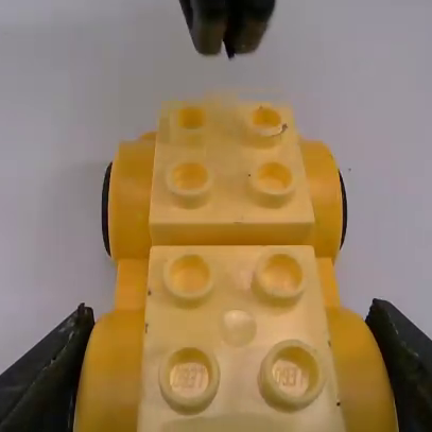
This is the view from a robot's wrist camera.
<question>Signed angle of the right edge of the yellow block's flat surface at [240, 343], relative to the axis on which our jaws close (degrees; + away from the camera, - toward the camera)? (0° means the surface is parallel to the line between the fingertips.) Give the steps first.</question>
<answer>Normal (right, down, forward): x=0.07, y=-0.50, z=-0.86
Line between the fingertips: x=1.00, y=-0.01, z=0.00
Result: 4</answer>
